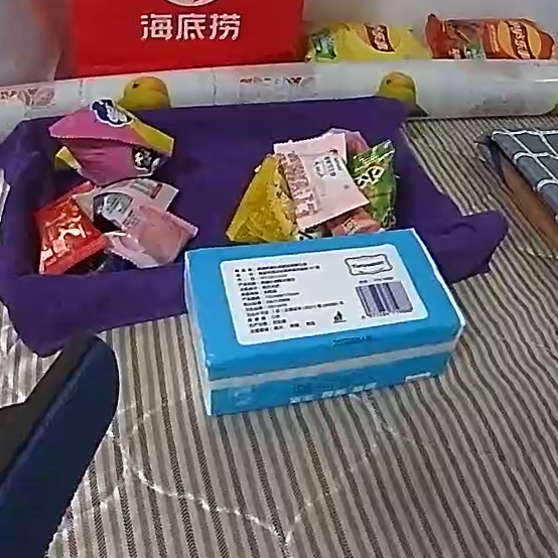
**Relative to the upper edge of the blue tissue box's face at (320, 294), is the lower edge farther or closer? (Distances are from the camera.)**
closer

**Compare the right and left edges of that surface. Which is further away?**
the right edge

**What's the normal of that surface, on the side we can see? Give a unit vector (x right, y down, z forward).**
[0.08, -0.67, -0.74]

